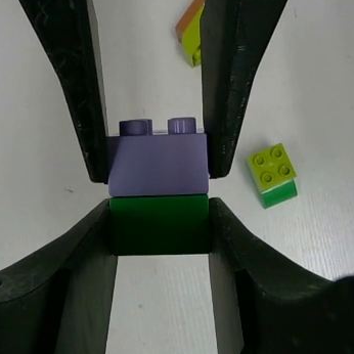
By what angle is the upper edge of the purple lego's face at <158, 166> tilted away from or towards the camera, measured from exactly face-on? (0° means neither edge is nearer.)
Towards by 7°
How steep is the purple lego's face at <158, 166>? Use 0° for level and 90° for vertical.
14°
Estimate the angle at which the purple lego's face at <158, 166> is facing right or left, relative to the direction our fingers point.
Left by 2°
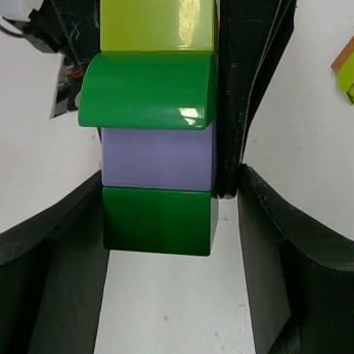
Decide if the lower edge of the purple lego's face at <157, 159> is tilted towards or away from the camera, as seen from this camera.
Away
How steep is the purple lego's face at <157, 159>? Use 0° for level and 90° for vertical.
40°
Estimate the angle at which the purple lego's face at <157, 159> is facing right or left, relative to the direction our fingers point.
Left by 10°
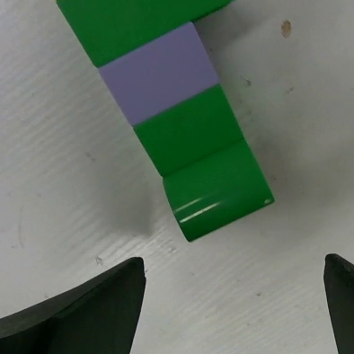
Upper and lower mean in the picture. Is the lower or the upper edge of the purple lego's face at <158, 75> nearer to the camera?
Upper
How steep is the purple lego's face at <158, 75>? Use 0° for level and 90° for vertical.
5°
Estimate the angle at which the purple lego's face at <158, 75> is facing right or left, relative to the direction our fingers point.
Right by 11°
